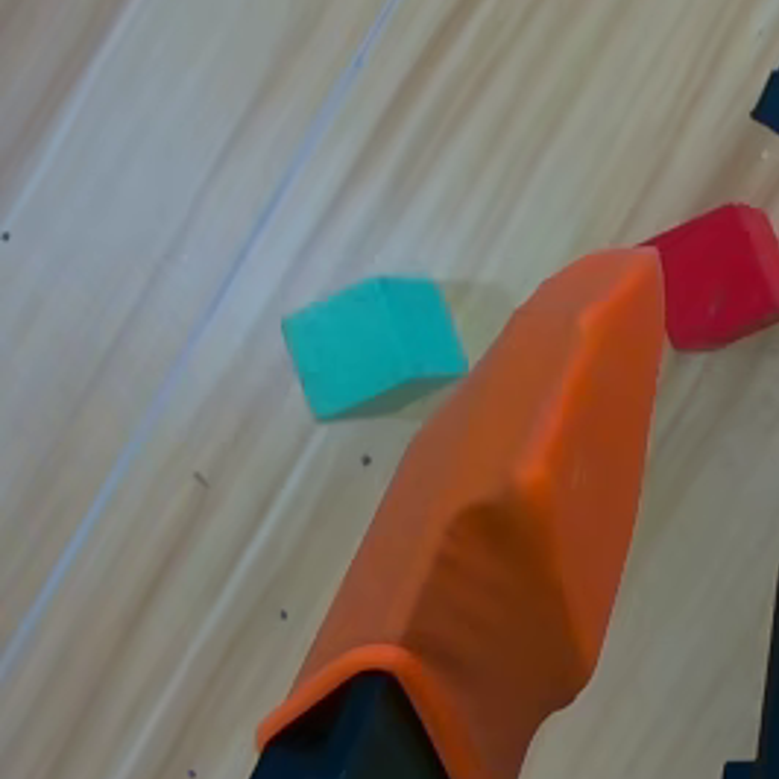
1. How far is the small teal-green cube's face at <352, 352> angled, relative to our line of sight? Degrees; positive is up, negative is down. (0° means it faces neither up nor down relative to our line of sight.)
0
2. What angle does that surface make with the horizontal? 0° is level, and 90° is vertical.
1°
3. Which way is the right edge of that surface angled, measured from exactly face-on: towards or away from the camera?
towards
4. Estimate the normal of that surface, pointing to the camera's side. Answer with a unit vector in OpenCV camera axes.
x=-0.53, y=0.03, z=-0.85
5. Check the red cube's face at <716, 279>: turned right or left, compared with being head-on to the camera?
left
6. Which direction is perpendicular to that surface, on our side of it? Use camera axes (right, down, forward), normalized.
x=-0.54, y=0.06, z=-0.84
